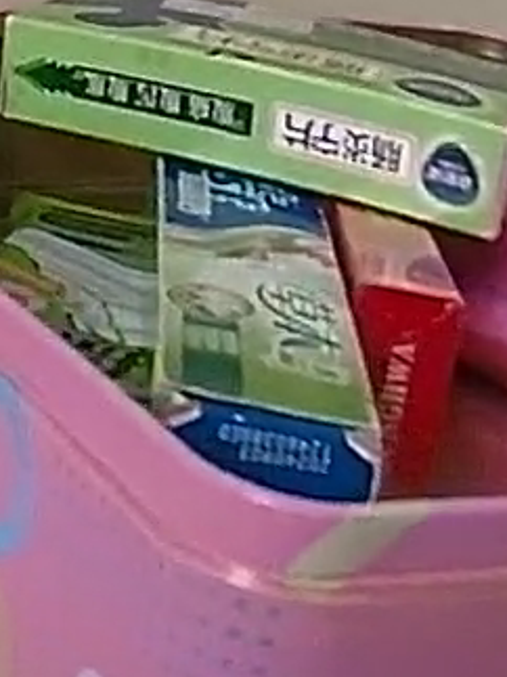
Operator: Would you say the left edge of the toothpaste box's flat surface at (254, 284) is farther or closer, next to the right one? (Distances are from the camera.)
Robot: Closer.
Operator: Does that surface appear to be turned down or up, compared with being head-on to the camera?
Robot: Up.
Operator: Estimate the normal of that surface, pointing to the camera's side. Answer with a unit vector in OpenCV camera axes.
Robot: x=0.20, y=-0.91, z=-0.36
